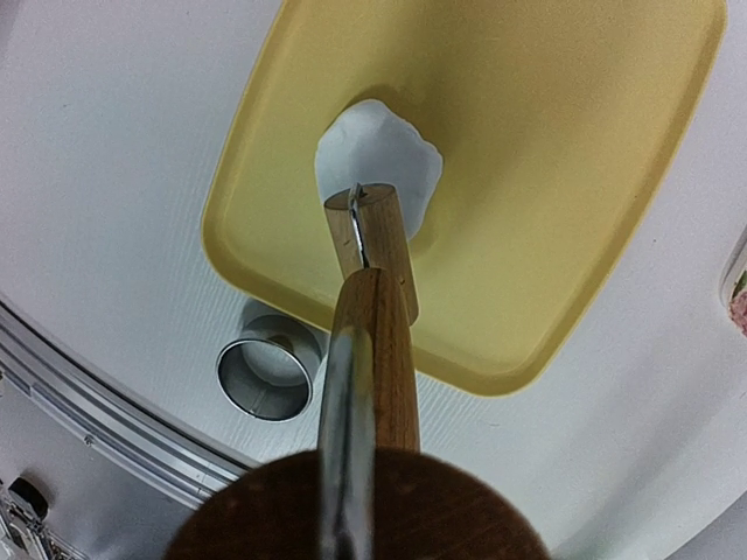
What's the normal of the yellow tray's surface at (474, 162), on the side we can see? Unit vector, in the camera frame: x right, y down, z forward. (-0.11, 0.36, -0.92)
